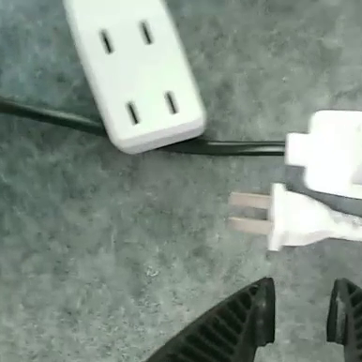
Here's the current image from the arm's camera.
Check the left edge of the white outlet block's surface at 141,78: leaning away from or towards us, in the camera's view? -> away
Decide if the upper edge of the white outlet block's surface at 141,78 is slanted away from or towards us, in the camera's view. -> away
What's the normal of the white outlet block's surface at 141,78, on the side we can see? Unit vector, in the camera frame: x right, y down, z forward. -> x=-0.11, y=-0.07, z=-0.99
